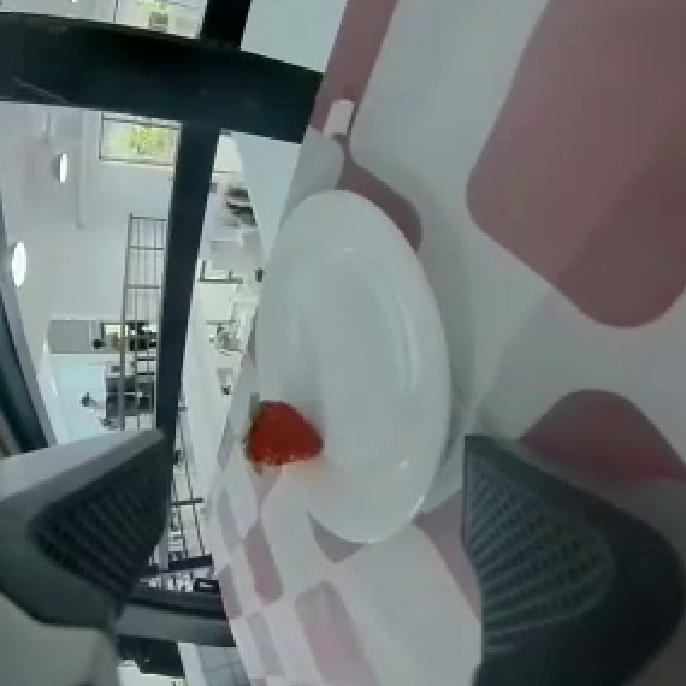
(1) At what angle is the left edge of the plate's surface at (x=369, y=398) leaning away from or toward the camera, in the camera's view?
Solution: away by 53°
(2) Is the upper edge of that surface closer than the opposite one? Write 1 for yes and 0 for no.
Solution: 1
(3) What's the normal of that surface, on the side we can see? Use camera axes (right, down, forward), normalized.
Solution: x=-0.83, y=0.07, z=-0.56
